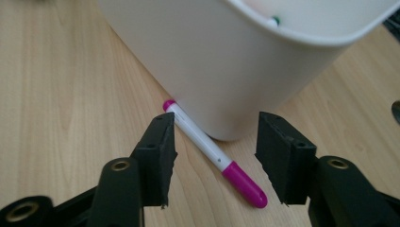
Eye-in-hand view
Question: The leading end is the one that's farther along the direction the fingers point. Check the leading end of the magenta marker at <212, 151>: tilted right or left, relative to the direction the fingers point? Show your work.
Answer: Ends: upper <165, 101>; lower <265, 206>
Axis, lower to upper (right, down, forward): x=-0.68, y=-0.69, z=0.23
Fingers: x=-0.01, y=-0.29, z=0.96
Result: Left.

